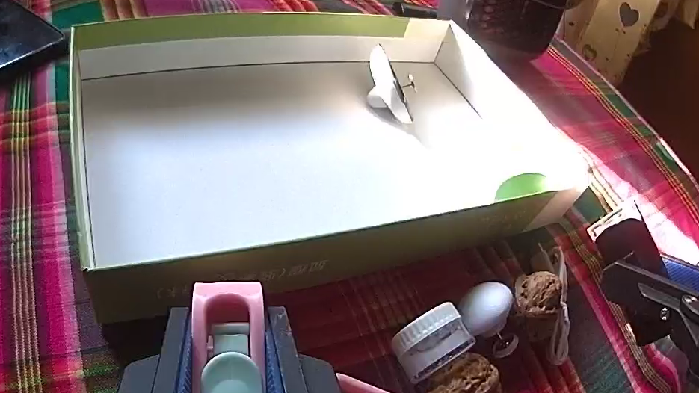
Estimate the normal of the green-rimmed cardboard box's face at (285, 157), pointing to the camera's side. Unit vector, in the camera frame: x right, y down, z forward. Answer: [0.31, -0.63, -0.71]
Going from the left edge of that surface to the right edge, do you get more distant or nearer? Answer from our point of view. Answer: More distant.
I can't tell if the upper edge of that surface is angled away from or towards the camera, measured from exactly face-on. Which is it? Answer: Away from the camera.
